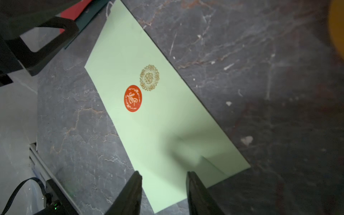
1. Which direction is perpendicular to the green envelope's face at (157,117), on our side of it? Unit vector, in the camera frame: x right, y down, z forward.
(-0.49, 0.01, -0.87)
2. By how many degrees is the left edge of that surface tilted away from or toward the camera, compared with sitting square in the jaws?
Away from the camera by 32 degrees
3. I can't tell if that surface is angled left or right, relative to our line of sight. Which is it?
Left
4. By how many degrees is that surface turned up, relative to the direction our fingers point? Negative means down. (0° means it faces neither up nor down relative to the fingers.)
25
